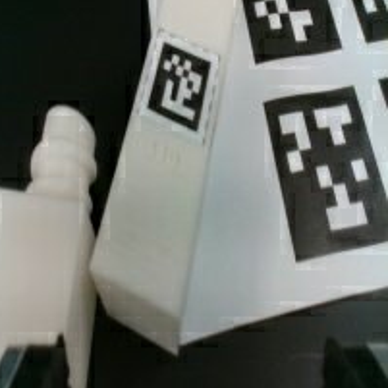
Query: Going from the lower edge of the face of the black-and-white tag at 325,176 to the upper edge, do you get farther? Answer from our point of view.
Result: yes
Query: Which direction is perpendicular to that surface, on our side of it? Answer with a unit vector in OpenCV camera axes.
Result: x=0.06, y=-0.48, z=-0.87
